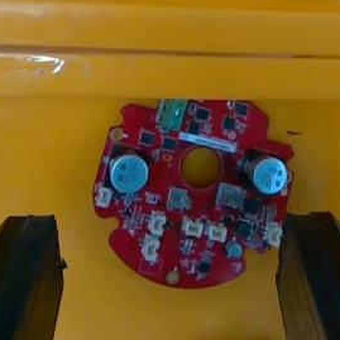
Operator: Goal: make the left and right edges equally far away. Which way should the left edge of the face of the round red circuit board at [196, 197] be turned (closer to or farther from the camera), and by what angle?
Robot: Turn it 14 deg farther from the camera.
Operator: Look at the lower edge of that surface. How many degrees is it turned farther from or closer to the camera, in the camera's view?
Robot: 17 deg farther.
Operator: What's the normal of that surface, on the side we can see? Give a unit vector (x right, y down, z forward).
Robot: x=0.18, y=0.24, z=-0.95
